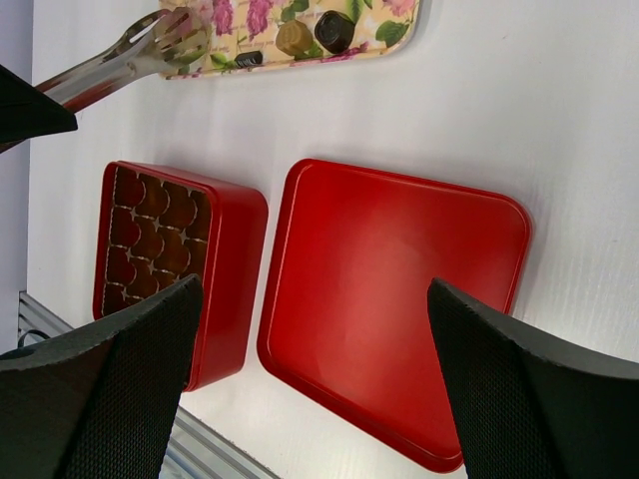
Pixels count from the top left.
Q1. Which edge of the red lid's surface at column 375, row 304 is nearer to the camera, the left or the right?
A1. right

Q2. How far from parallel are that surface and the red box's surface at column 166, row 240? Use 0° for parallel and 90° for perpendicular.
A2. 1 degree

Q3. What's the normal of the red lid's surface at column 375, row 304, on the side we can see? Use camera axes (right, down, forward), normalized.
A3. (-0.59, 0.04, -0.81)

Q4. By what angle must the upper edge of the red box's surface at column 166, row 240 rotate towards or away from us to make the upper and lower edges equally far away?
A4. turn it 5 degrees away from us

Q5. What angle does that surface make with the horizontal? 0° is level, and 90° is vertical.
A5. 1 degree

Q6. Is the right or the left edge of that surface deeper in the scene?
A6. left

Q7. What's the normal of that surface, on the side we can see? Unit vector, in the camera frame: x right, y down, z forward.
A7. (-0.58, 0.05, -0.82)

